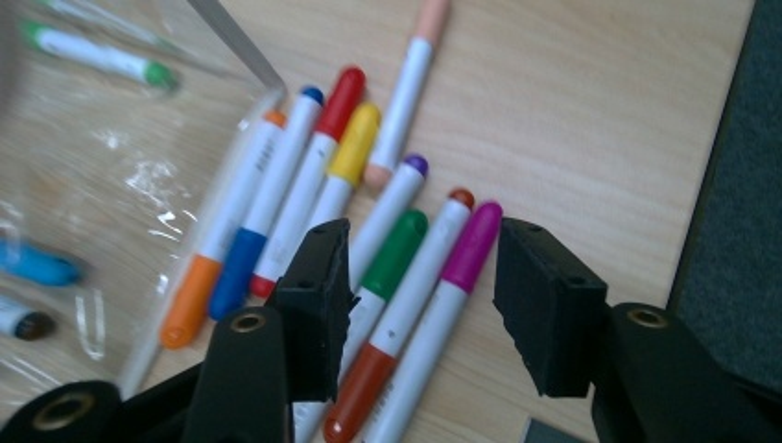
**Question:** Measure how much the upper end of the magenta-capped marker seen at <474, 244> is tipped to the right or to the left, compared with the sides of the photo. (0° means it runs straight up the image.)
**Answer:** 27 degrees right

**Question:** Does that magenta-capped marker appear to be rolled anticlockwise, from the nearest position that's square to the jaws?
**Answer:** no

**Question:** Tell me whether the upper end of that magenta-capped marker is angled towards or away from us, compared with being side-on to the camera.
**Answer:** away

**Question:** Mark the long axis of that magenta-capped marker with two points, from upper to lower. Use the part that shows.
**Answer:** <496, 202> and <453, 286>

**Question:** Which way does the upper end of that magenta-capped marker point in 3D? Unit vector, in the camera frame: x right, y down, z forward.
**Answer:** [0.48, -0.84, 0.23]

